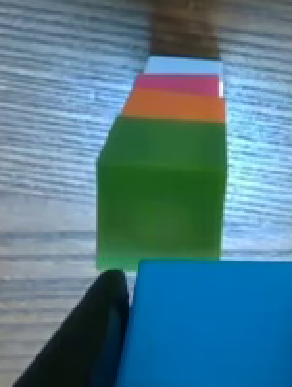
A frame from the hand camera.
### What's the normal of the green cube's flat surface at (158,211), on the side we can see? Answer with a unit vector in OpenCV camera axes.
(-0.05, 0.38, -0.92)

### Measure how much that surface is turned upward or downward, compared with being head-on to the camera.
24 deg down

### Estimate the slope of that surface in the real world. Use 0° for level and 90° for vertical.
4 deg

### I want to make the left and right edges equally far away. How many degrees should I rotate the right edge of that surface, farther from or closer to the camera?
Turn it 2 deg farther from the camera

